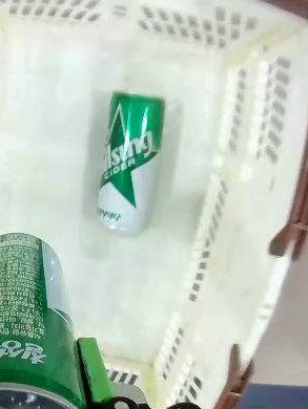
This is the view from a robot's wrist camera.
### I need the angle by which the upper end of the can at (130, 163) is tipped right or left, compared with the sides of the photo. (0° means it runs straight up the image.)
9° right.

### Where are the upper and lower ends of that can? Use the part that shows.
(139, 95) and (118, 231)

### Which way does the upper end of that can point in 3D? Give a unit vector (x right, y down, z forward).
(0.19, -0.97, -0.13)

